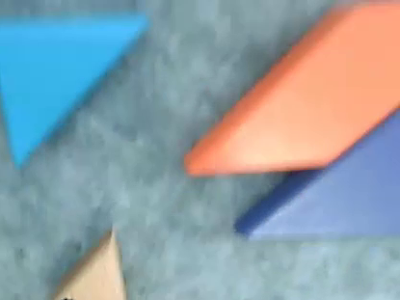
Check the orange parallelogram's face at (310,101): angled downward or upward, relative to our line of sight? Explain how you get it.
Normal (right, down, forward): [0.14, 0.38, -0.91]
Result: Down.
